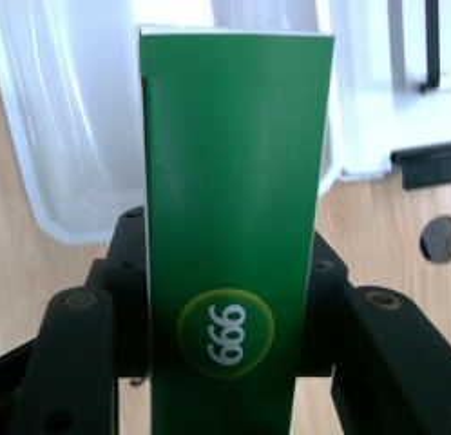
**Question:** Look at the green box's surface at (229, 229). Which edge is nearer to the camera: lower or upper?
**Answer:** the upper edge

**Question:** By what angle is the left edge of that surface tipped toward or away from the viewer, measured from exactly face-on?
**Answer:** 7 deg toward the viewer

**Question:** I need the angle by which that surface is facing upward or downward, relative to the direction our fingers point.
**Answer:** 1 deg upward

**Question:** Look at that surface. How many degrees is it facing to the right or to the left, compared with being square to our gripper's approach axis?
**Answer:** 1 deg to the left

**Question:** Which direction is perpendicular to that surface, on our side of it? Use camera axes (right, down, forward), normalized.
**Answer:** (0.11, 0.29, -0.95)

